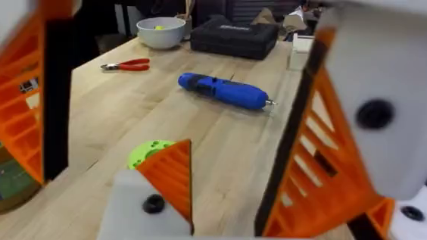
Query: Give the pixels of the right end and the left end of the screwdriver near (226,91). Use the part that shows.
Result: (275,104) and (178,78)
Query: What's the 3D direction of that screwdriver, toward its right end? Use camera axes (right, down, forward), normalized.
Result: (0.84, 0.29, -0.47)
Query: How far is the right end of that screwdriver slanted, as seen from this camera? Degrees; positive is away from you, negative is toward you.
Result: -28
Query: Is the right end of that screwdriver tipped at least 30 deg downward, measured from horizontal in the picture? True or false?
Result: False.
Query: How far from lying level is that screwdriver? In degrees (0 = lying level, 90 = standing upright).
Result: 2 deg.
